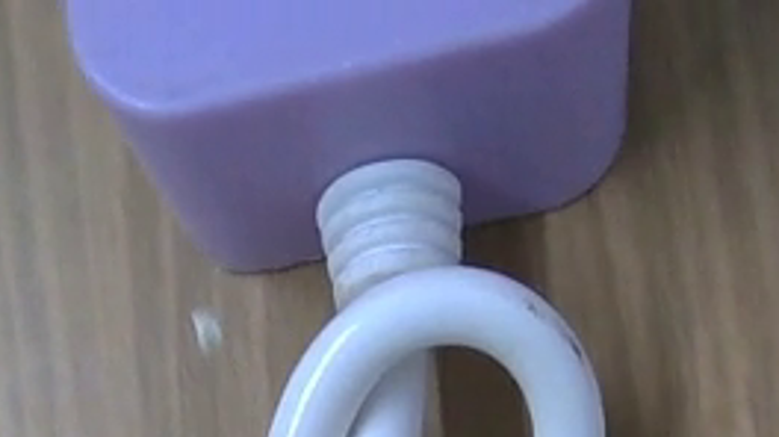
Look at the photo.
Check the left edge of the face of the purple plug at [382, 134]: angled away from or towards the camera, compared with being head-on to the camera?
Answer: Towards
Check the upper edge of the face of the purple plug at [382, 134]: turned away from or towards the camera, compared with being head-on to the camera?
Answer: Towards
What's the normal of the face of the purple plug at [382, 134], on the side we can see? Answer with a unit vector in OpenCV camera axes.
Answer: [0.13, 0.87, -0.48]
